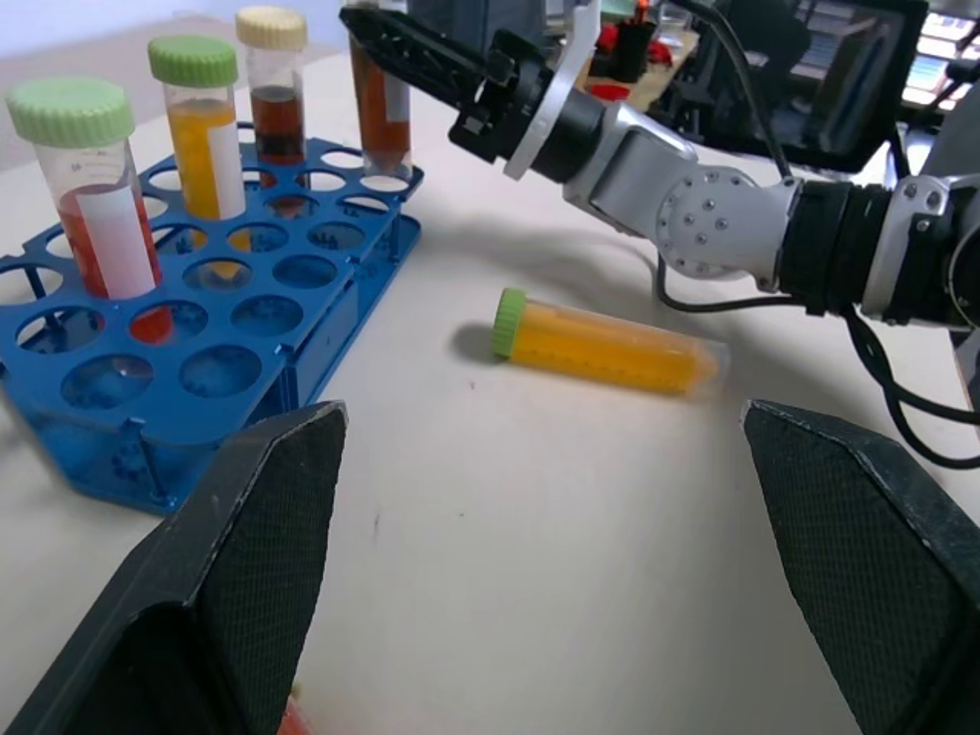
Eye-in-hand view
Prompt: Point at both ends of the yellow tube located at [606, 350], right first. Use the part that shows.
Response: [725, 375] and [494, 326]

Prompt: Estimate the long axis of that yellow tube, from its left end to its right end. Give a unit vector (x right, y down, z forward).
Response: [0.98, 0.21, -0.01]

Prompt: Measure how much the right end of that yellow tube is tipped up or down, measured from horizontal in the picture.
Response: Down by 12°

